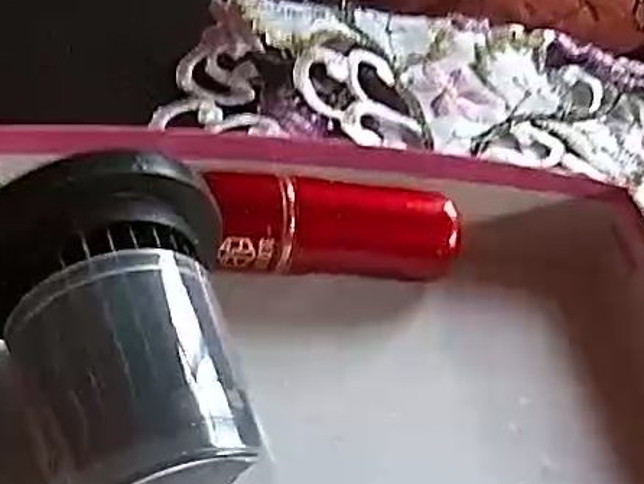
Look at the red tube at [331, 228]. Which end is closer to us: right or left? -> the left end
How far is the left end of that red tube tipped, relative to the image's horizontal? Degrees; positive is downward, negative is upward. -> -4
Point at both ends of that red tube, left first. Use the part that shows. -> [202, 221] and [460, 238]
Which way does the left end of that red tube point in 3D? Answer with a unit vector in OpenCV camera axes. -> [-0.93, -0.05, -0.35]
